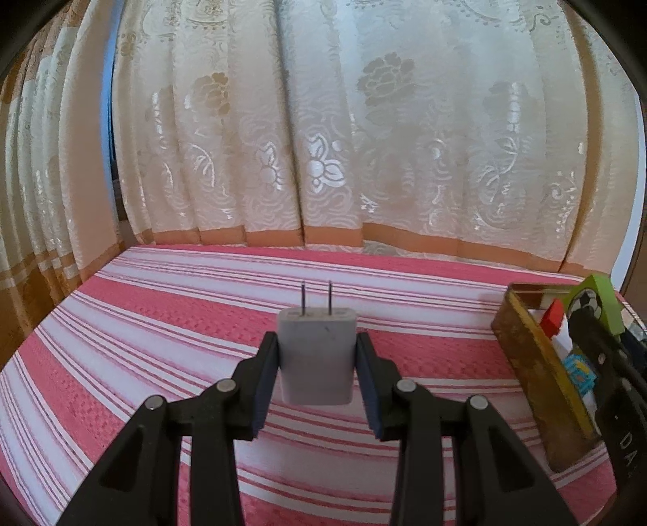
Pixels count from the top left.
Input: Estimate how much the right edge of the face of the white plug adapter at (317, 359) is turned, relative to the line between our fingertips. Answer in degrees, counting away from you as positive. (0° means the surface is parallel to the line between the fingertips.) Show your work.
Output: Normal (right, down, forward): [0.00, 0.18, -0.98]
Line between the fingertips: [1.00, 0.01, 0.04]
Result: -2
